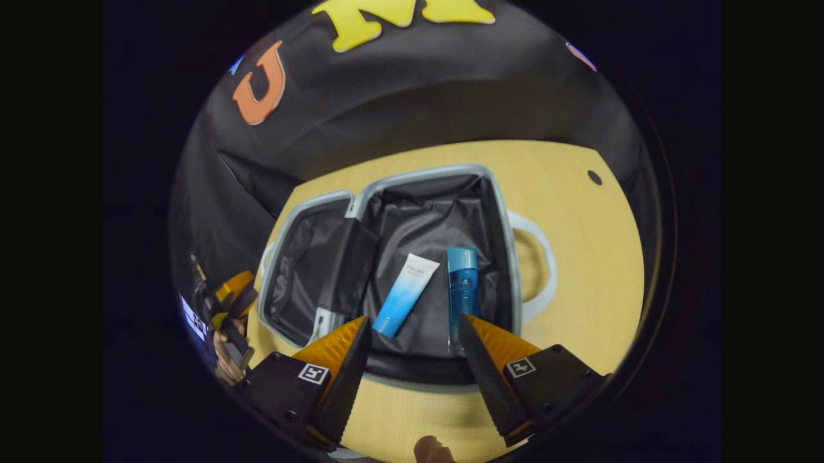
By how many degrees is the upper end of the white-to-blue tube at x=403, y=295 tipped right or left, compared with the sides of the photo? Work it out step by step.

Ends: upper x=424, y=257; lower x=381, y=334
Result: 30 degrees right

